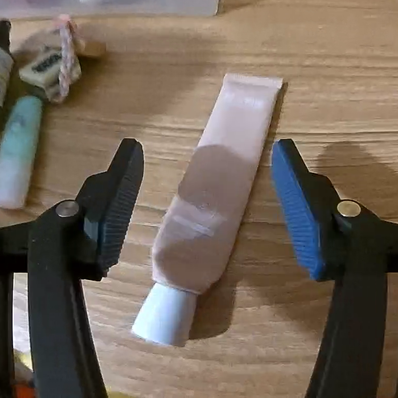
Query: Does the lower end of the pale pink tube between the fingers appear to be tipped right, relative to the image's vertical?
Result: No
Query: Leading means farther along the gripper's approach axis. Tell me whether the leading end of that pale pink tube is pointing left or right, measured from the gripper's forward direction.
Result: Right
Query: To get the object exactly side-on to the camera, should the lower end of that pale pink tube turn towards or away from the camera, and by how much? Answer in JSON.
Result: {"turn": "away", "degrees": 23}
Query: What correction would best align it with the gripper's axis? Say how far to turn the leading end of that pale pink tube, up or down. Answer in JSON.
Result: {"turn": "down", "degrees": 31}
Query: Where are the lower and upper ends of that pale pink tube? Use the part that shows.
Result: (154, 344) and (255, 70)
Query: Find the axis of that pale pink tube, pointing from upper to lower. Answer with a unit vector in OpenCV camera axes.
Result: (-0.33, 0.88, -0.34)
